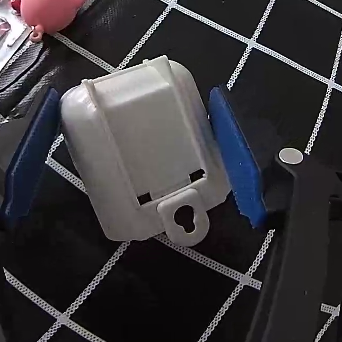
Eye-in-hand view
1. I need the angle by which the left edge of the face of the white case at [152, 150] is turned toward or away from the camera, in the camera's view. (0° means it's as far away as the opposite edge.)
toward the camera by 7°
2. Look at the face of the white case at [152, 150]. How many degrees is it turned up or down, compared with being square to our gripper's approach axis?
up by 35°
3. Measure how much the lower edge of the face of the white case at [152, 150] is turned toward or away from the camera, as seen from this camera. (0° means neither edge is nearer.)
away from the camera by 4°
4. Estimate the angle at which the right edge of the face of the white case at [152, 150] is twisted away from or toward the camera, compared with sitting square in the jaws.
away from the camera by 5°
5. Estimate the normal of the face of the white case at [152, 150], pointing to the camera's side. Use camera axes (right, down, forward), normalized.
[0.18, 0.12, -0.98]
